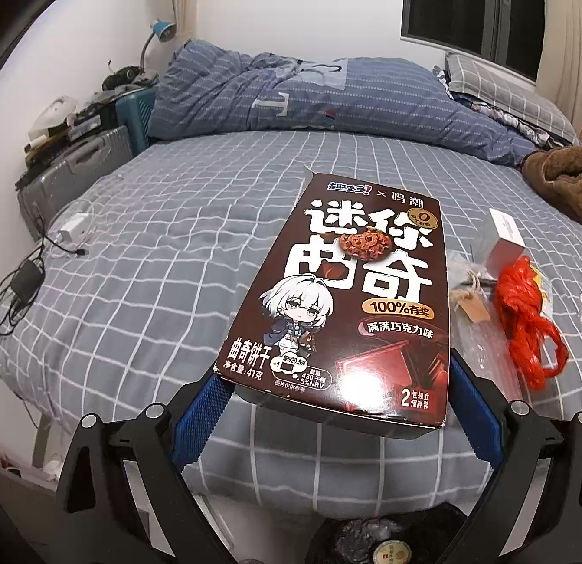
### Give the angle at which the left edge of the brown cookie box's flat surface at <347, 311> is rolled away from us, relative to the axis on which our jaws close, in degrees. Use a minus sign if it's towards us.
-3

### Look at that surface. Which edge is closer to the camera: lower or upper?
The lower edge.

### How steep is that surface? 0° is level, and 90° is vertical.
7 degrees.

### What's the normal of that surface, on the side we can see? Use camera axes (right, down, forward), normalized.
(-0.07, -0.63, -0.77)

